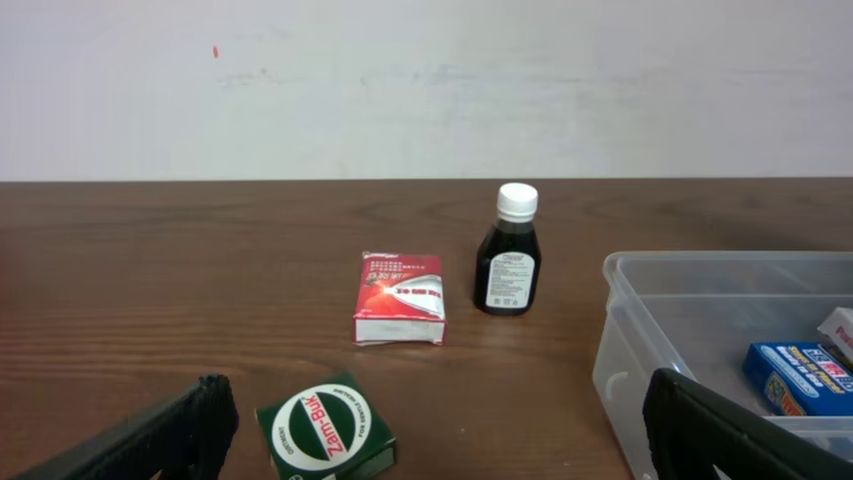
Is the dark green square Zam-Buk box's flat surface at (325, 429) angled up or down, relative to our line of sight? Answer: Up.
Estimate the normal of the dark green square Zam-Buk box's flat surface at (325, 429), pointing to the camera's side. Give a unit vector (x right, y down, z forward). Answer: (0.05, -0.85, -0.53)
